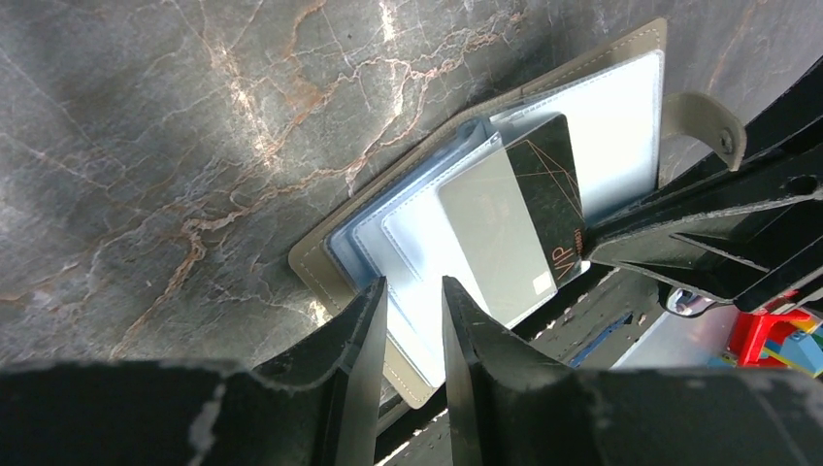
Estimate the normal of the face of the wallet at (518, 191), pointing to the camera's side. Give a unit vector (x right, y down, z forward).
(0.39, 0.47, -0.79)
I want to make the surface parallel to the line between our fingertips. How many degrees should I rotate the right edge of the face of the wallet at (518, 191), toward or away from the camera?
turn it 24 degrees toward the camera
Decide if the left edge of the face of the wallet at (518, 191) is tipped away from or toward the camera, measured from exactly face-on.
toward
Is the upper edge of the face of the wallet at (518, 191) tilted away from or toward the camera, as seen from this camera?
toward
